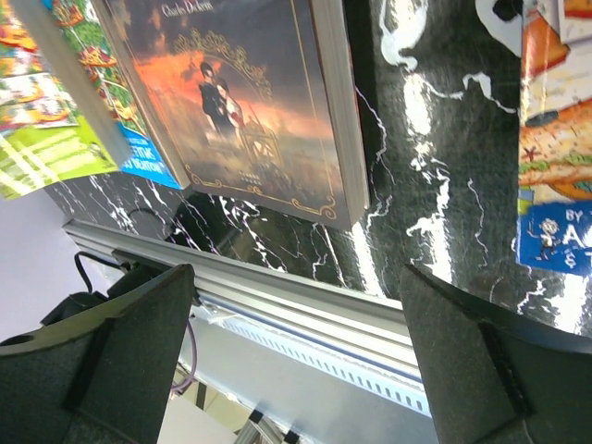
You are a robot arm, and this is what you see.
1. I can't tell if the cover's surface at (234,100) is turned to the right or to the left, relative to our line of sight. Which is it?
left
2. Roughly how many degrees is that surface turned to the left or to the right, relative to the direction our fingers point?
left by 33°
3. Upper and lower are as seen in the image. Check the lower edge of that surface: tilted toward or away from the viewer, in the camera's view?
away
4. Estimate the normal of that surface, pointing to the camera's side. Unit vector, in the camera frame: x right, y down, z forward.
[-0.55, 0.61, -0.57]
